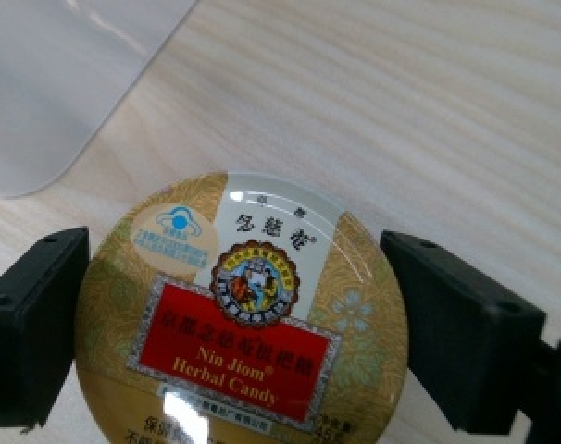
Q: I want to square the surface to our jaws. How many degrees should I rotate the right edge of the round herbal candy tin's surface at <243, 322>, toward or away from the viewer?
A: Turn it 4 degrees away from the viewer.
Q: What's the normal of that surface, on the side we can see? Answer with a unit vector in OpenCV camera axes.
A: [0.15, -0.08, -0.98]
